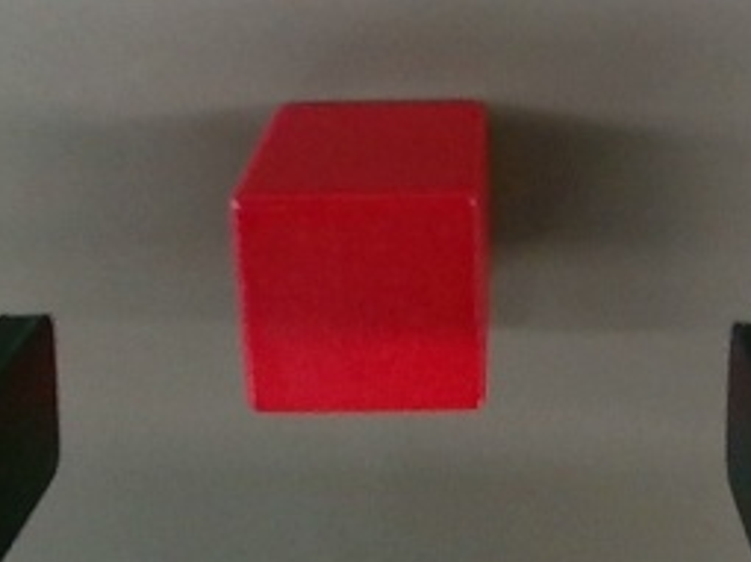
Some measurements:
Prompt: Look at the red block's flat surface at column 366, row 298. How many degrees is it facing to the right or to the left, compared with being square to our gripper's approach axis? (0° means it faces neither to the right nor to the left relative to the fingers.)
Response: 1 degree left.

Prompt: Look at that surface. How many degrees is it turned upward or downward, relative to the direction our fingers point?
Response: 6 degrees down.

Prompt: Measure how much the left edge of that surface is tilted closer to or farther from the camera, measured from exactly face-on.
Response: 6 degrees farther.

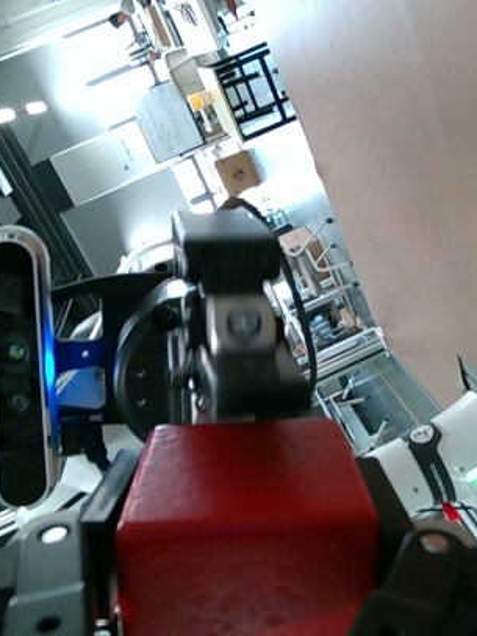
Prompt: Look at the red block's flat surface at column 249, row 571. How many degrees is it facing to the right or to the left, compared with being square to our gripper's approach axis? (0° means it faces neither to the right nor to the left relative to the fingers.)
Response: 7 degrees right.

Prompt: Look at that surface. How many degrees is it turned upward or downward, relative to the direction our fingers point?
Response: 2 degrees down.

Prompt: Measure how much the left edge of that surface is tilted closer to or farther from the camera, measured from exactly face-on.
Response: 4 degrees closer.

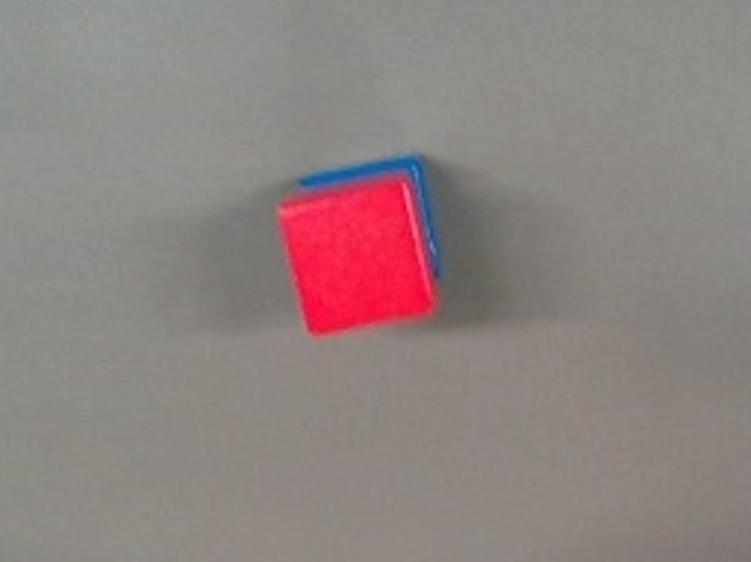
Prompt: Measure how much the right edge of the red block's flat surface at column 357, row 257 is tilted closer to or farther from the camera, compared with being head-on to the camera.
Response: 5 degrees closer.

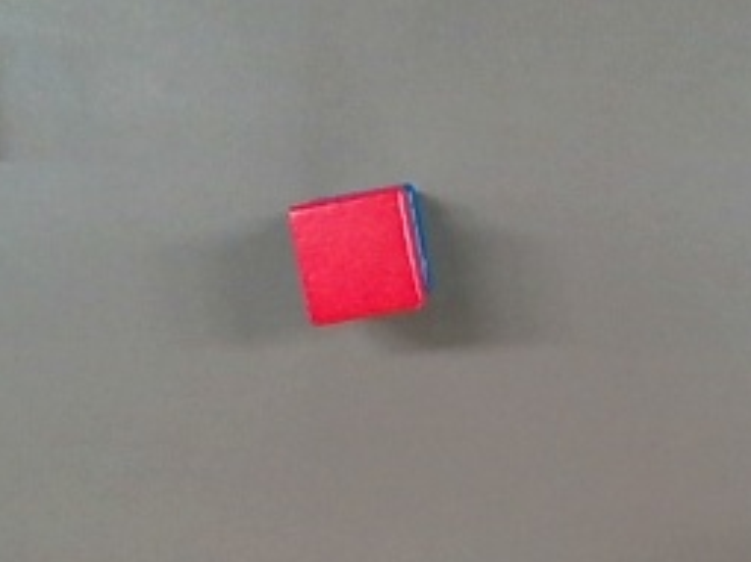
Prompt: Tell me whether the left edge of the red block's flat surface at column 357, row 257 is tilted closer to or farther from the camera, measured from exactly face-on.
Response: Farther.

